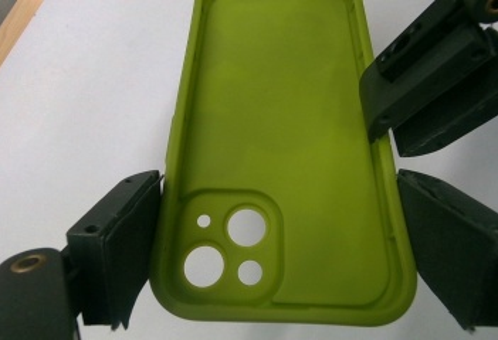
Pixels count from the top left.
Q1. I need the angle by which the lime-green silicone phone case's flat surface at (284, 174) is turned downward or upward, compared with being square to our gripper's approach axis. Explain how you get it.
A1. Normal (right, down, forward): [-0.02, -0.44, -0.90]
Fingers: [-0.01, -0.30, 0.95]
Result: upward by 44°

